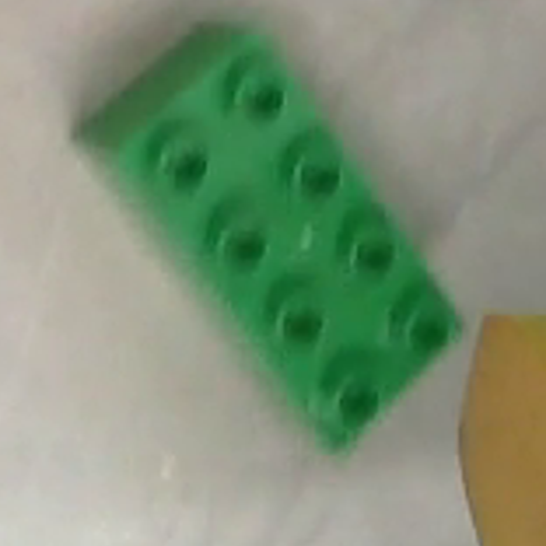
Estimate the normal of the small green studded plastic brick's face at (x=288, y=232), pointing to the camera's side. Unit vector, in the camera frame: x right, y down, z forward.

x=0.43, y=0.22, z=-0.87

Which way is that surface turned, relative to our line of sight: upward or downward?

downward

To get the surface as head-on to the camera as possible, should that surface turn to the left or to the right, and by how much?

turn it to the left by 27°

